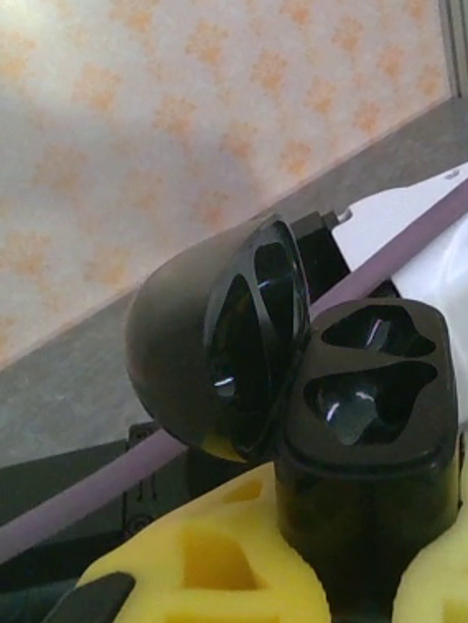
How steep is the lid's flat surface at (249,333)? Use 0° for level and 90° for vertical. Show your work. Normal (right, down, forward): [0.89, -0.22, -0.39]
Up: [-0.30, -0.77, -0.57]
Result: 83°.
